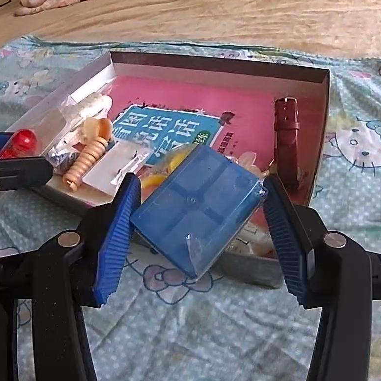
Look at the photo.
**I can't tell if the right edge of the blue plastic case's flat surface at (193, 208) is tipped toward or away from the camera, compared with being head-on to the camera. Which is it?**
toward

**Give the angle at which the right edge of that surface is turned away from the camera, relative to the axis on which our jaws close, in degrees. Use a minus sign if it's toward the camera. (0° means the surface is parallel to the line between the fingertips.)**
-12

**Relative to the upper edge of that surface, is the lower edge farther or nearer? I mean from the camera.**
nearer

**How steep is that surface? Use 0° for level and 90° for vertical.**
18 deg

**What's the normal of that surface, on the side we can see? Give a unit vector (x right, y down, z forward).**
x=-0.24, y=-0.35, z=-0.91

